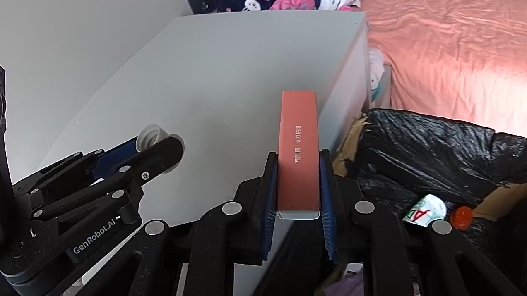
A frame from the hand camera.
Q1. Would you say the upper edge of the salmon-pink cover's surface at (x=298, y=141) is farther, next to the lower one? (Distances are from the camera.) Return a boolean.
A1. True

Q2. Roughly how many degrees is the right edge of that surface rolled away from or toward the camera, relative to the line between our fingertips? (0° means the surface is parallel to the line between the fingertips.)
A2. 0 deg.

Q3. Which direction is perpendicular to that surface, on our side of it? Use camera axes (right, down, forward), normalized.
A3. [-0.11, -0.46, -0.88]

